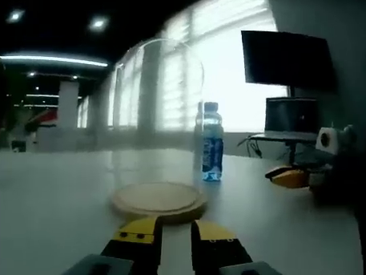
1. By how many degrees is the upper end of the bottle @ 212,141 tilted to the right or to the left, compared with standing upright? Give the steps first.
Ends: upper 211,102; lower 212,180
Axis, lower to upper (right, down, forward): (0.00, -1.00, 0.03)
Up: (0.02, -1.00, -0.01)
Result: to the left by 2°
